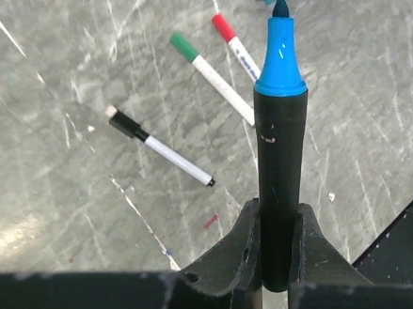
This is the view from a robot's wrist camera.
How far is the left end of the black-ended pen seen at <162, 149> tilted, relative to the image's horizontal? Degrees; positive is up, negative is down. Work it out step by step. Ends: left <105, 110>; right <213, 184>
Result: 34
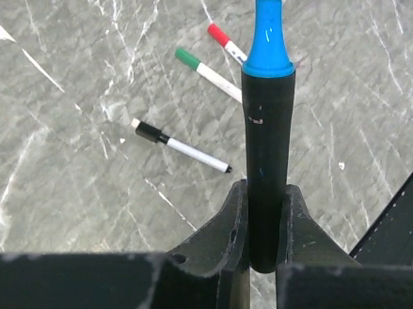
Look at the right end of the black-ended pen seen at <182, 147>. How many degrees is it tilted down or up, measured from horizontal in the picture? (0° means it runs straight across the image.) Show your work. Ends: right <230, 170>; left <130, 123>
Result: Down by 25°.
